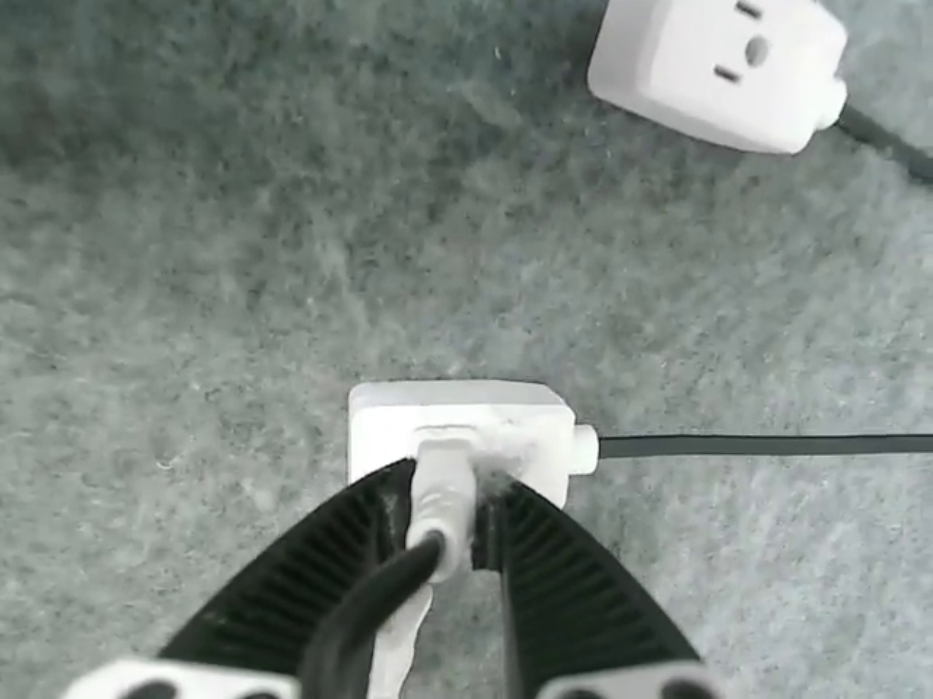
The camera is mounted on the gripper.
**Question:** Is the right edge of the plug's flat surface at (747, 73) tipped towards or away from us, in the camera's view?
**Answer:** Away from us.

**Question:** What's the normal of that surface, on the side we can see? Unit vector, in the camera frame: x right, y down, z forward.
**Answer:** (0.37, 0.33, -0.87)

